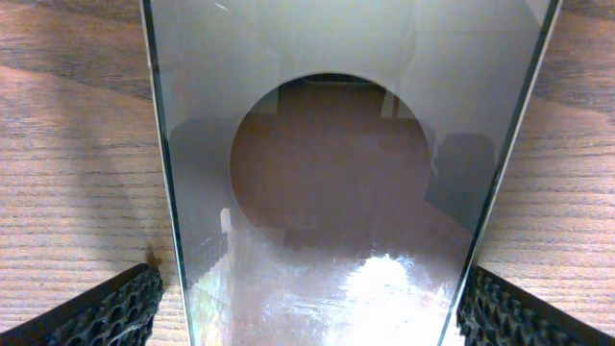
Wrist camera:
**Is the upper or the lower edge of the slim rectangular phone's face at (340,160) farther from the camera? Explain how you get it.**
Normal (right, down, forward): (-0.04, 0.40, -0.91)
Result: lower

